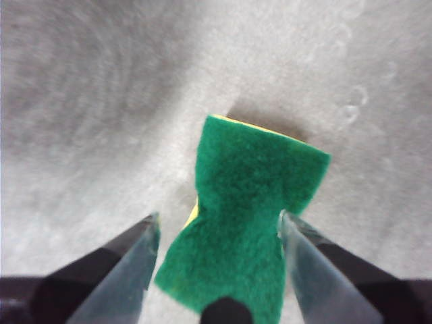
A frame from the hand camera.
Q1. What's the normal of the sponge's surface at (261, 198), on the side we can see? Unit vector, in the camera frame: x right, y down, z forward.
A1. (-0.20, 0.01, -0.98)

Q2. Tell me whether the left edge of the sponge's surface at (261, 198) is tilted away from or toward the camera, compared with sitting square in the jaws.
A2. away from the camera

